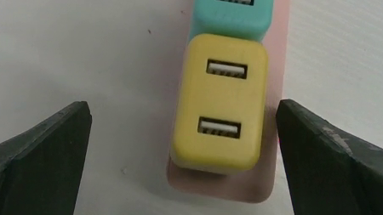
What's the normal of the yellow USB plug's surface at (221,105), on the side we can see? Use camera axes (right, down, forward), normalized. [0.05, -0.19, -0.98]
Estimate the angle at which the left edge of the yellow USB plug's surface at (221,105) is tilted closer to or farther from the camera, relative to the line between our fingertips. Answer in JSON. {"direction": "closer", "degrees": 3}
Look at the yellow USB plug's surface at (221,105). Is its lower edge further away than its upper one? No.
